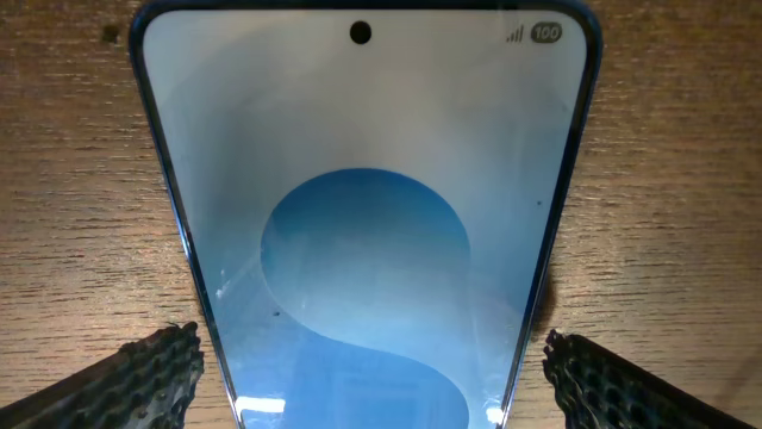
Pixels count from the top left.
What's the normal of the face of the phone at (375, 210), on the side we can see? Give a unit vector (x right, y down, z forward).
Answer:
x=0.00, y=0.47, z=-0.88
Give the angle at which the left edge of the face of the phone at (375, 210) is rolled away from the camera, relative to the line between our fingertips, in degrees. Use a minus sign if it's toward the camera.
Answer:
0
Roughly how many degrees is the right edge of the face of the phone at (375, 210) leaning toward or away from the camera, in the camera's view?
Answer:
Toward by 1°.
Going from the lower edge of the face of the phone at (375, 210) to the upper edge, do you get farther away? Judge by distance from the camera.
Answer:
No.
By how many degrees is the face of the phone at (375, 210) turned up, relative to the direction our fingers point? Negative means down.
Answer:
-2
